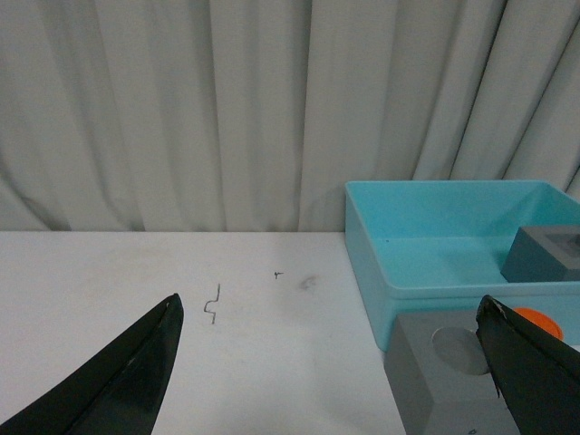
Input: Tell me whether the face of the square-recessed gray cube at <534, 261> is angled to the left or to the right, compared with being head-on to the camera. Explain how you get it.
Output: Normal (right, down, forward): (-1.00, 0.04, -0.08)
Result: left
